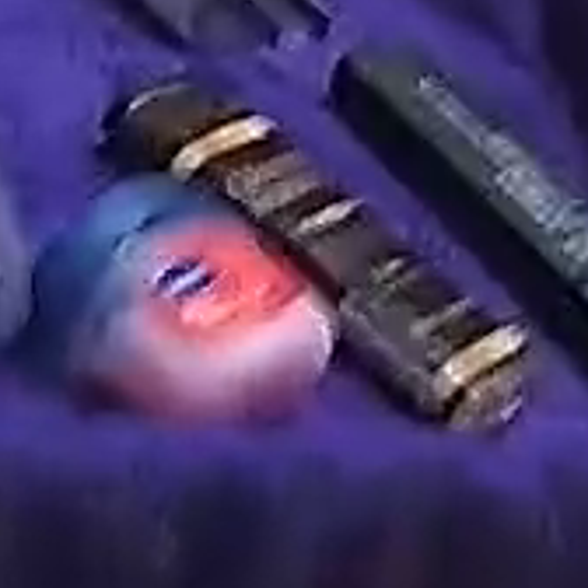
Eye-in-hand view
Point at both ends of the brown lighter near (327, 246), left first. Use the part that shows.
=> (139, 77) and (510, 420)
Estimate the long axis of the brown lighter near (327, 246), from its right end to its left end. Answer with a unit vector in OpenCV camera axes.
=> x=-0.68, y=-0.63, z=0.38
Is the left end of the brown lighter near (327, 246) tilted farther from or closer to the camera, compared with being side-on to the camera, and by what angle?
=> 23° farther from the camera.
